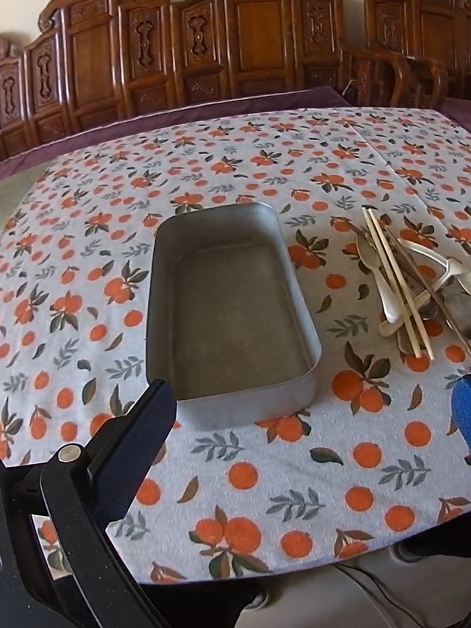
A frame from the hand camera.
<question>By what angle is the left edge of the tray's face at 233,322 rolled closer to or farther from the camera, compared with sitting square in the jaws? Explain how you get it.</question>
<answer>Normal (right, down, forward): [-0.15, -0.62, -0.77]
Line between the fingertips: [0.98, 0.02, -0.21]
Result: 1° closer to the camera</answer>
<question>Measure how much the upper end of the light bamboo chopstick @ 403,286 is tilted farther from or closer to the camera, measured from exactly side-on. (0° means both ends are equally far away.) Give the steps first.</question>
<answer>Ends: upper 371,214; lower 433,359
Axis, lower to upper (right, down, forward): [-0.06, -0.83, 0.55]
Result: 33° farther from the camera</answer>
